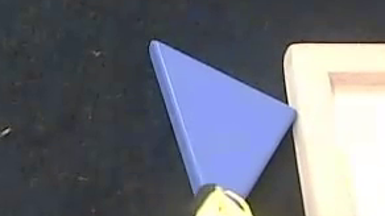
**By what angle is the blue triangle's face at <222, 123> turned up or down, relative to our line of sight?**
up by 28 deg

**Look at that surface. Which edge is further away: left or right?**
the right edge

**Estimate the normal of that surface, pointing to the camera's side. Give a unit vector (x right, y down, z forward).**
[0.14, -0.49, -0.86]

